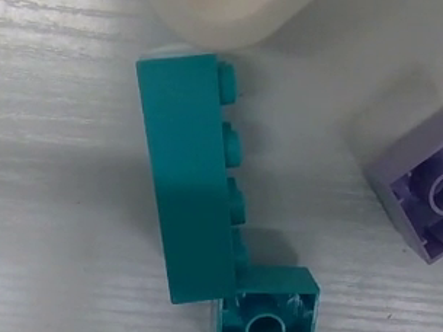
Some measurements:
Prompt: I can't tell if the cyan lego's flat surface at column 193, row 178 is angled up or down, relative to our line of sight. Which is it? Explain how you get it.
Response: Normal (right, down, forward): (0.06, 0.20, -0.98)
Result: Down

